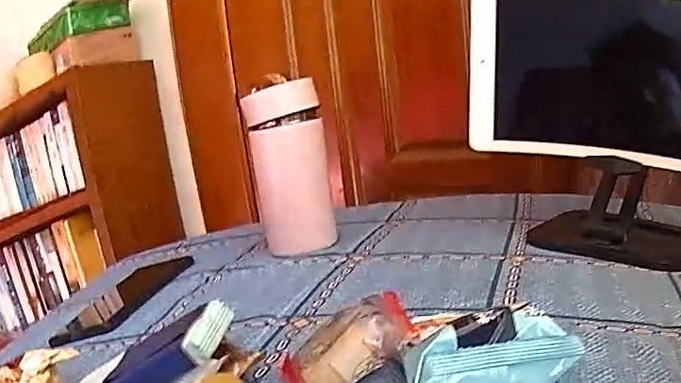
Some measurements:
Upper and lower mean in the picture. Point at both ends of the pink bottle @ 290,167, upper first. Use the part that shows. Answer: 277,83 and 305,252
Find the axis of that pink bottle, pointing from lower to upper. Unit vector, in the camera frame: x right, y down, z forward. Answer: [-0.15, -0.97, -0.17]
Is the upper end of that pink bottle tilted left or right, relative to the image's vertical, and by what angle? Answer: 9 degrees left
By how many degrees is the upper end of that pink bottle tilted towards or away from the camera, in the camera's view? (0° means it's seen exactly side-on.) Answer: 7 degrees towards
